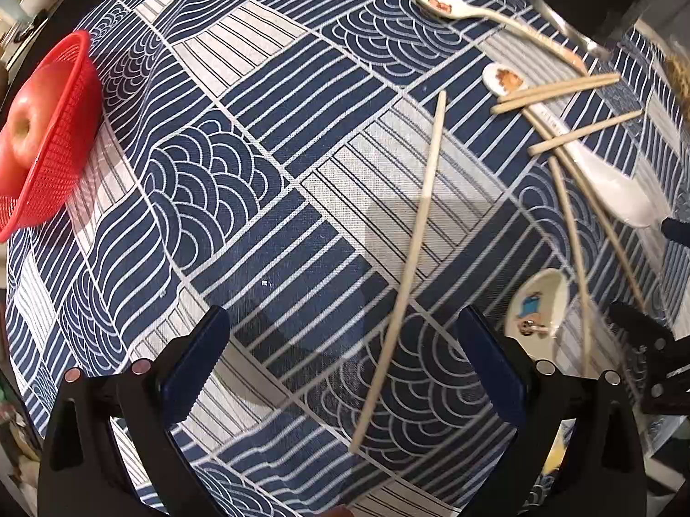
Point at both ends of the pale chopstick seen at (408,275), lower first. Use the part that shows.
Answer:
(351,452) and (442,90)
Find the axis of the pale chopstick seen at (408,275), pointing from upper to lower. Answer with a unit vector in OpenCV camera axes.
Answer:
[-0.25, 0.97, -0.01]
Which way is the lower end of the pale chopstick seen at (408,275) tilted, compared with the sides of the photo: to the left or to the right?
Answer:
to the left
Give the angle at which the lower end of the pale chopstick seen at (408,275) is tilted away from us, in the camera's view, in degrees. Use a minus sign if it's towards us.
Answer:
-1
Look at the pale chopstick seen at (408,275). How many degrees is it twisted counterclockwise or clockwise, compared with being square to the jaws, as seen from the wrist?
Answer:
clockwise by 15°
